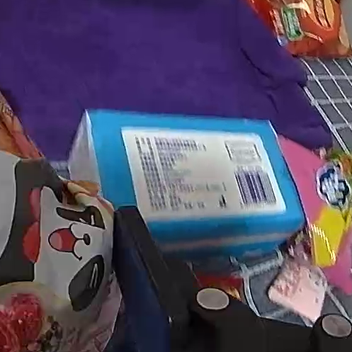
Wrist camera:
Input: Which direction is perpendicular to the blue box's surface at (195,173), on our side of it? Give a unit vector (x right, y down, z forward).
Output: (0.43, -0.50, -0.75)
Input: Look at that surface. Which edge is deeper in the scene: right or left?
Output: The right edge
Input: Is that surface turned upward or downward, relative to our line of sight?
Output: Upward
